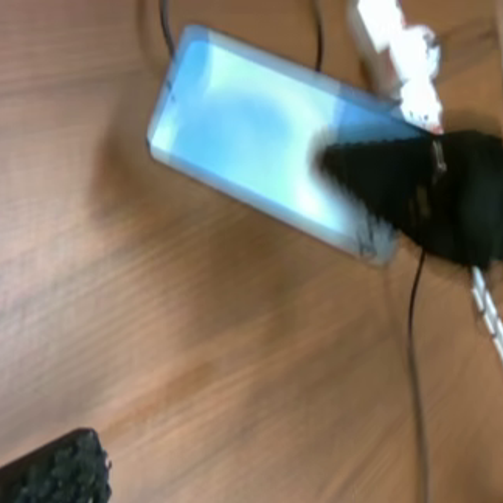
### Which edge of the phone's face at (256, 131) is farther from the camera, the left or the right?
the left edge

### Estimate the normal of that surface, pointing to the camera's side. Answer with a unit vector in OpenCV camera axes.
[-0.44, 0.08, -0.89]

